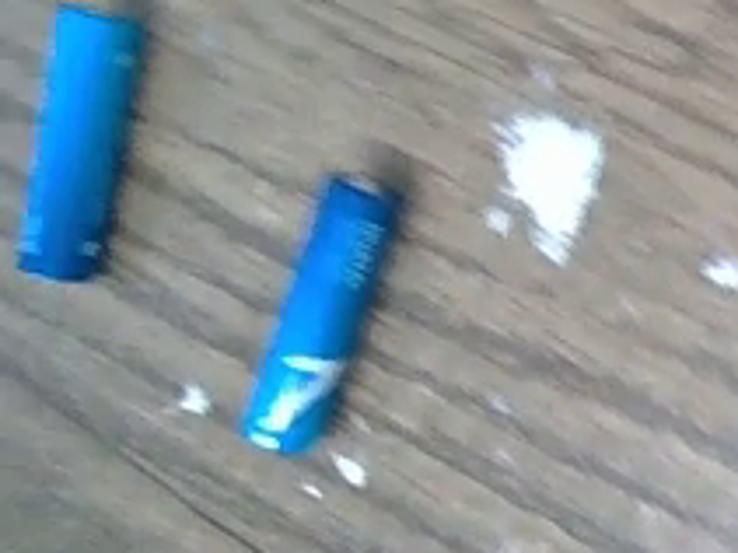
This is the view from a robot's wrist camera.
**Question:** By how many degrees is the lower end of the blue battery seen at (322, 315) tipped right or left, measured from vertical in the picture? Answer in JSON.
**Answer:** {"direction": "left", "degrees": 18}

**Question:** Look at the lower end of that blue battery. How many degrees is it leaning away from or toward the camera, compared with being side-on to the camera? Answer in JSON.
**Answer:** {"direction": "away", "degrees": 19}

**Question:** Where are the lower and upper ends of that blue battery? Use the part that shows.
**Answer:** (278, 452) and (365, 180)

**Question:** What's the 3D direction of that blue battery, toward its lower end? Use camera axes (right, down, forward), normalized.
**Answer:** [-0.28, 0.91, 0.30]

